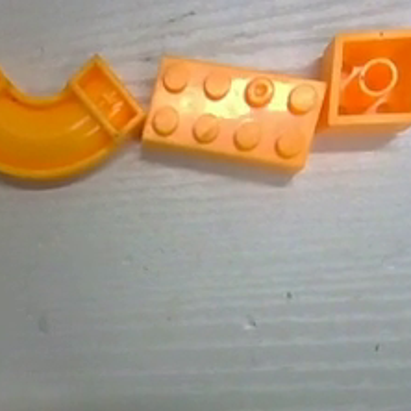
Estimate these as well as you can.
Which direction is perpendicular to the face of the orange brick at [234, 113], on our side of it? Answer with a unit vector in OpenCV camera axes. x=0.06, y=-0.11, z=-0.99
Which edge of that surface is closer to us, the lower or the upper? lower
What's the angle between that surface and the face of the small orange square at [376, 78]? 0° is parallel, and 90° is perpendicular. 8°
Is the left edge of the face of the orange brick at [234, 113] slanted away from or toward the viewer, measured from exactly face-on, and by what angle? 5° toward
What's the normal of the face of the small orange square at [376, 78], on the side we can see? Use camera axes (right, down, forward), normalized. x=-0.07, y=-0.12, z=-0.99
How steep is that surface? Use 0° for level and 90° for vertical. 9°
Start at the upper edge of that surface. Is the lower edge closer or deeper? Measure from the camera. closer
